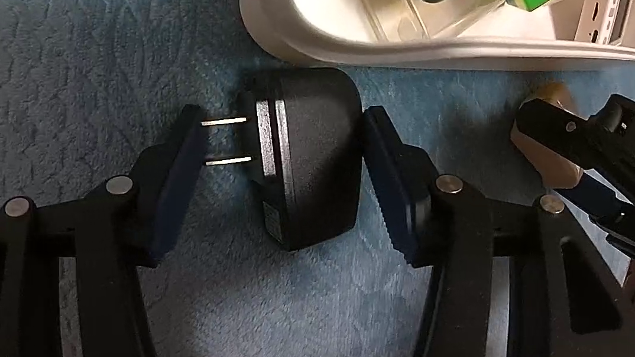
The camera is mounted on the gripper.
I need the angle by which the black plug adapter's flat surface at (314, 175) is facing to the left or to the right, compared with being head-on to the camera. 25° right
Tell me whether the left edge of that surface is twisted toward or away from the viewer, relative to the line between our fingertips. toward
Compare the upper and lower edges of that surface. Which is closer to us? upper
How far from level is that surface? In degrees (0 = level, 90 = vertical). 7°
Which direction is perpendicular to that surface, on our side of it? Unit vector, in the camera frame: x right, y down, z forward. x=0.41, y=0.31, z=-0.86
